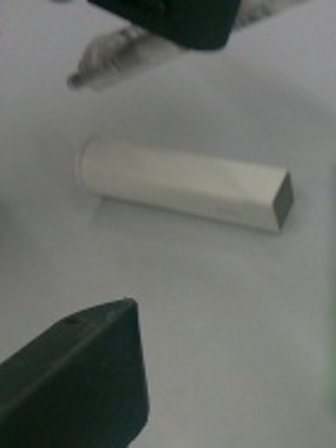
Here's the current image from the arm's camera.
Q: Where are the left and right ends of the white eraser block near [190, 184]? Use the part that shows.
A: [77, 162] and [292, 203]
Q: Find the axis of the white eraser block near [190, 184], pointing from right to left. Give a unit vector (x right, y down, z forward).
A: [-0.84, -0.17, 0.52]
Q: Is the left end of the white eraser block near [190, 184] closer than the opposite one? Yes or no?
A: No.
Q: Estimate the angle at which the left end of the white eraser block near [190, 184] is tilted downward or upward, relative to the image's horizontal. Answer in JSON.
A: {"direction": "up", "degrees": 11}
